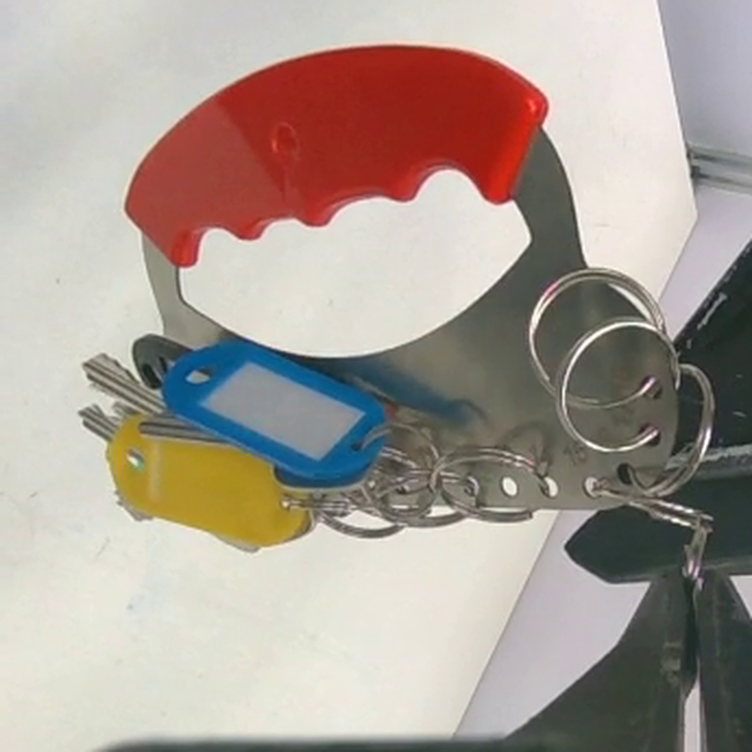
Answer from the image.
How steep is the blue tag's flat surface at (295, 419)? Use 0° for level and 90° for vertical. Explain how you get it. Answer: Normal (right, down, forward): (-0.36, -0.28, -0.89)
Up: (0.77, 0.22, -0.60)
Result: 79°
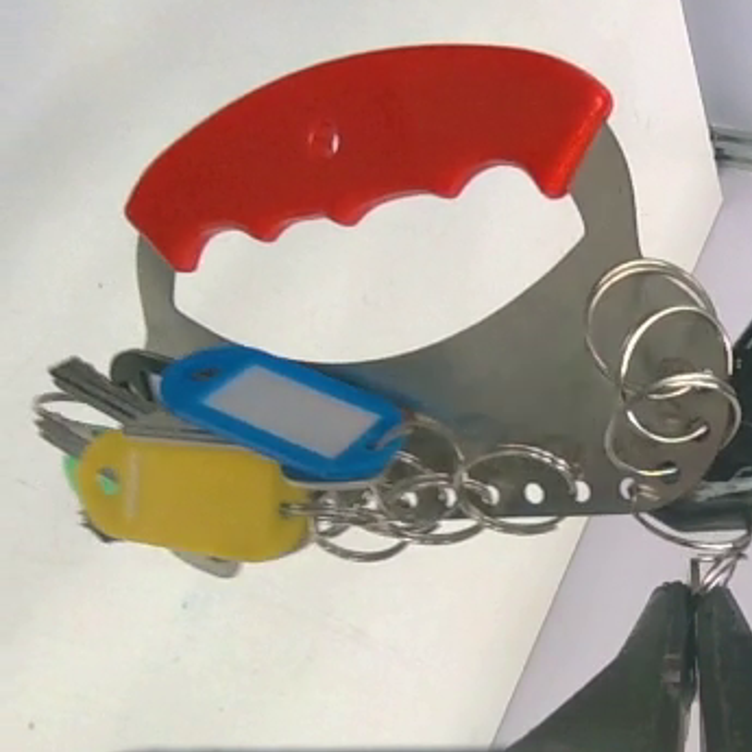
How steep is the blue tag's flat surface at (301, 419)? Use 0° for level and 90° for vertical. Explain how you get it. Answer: Normal (right, down, forward): (-0.17, -0.43, -0.89)
Up: (0.76, 0.19, -0.62)
Result: 70°
